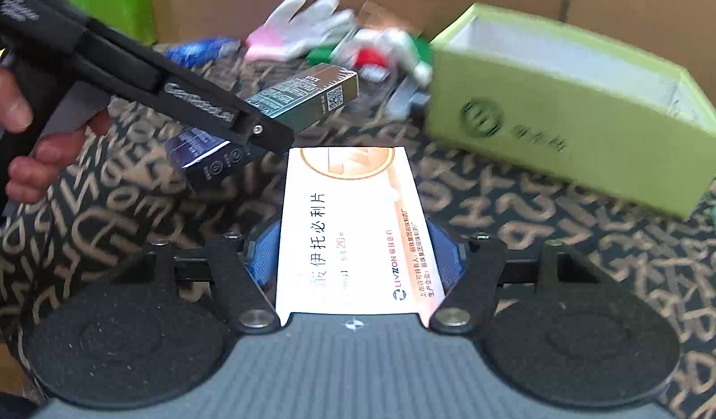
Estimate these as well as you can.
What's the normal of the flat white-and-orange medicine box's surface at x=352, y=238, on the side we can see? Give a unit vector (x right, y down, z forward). [0.03, -0.67, -0.74]
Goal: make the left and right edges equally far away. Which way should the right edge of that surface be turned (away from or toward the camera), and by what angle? Turn it 1 degree toward the camera.
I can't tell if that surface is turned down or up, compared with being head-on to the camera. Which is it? Up.
